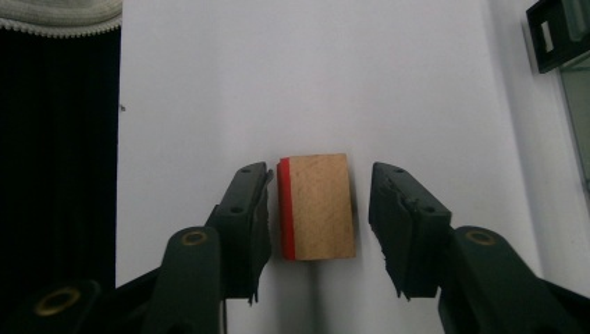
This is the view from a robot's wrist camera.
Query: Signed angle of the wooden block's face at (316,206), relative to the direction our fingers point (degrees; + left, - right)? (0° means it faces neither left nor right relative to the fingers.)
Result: 2
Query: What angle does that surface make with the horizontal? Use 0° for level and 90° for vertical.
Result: 0°.
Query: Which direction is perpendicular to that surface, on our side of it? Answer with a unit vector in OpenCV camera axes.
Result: [-0.02, -0.16, -0.99]
